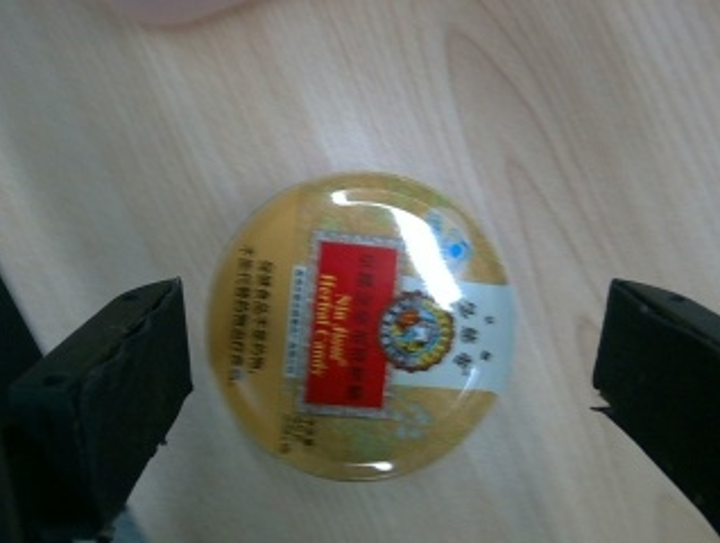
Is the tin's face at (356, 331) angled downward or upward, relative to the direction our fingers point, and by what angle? Up by 17 degrees.
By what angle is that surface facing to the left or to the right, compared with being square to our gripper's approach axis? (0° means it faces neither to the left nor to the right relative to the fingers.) Right by 6 degrees.
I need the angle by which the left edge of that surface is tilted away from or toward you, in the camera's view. Toward by 7 degrees.
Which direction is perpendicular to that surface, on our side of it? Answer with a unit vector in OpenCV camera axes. (0.13, 0.00, -0.99)
